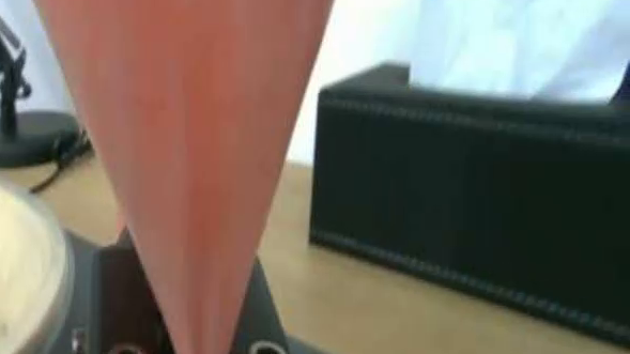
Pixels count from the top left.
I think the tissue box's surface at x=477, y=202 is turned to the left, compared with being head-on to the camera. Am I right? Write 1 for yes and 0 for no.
1
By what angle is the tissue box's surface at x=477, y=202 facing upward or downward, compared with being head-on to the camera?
11 deg downward.
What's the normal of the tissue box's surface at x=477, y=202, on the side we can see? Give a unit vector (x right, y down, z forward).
x=-0.45, y=0.15, z=-0.88
